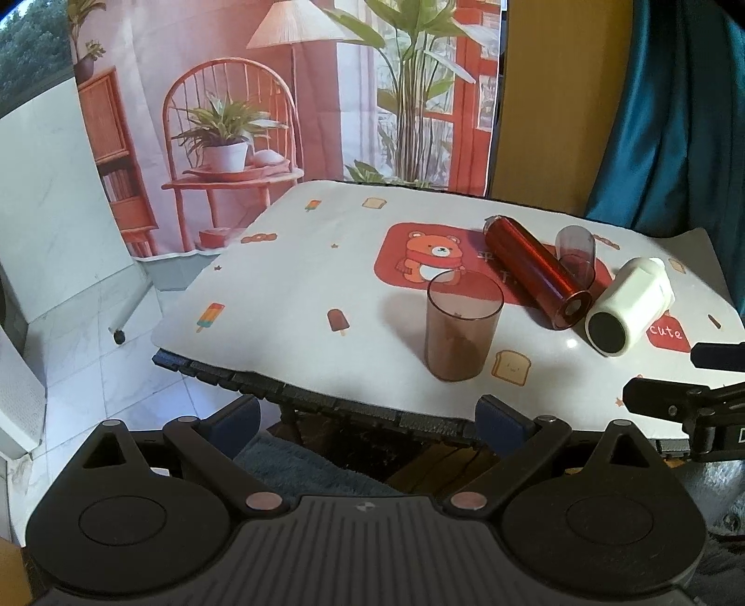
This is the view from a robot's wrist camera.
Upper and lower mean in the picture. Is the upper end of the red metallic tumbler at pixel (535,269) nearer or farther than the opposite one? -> Farther.
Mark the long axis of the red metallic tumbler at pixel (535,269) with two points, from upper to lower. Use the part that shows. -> (489,218) and (577,322)
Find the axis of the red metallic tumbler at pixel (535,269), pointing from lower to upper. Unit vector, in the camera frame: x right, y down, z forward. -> (-0.23, -0.66, 0.71)
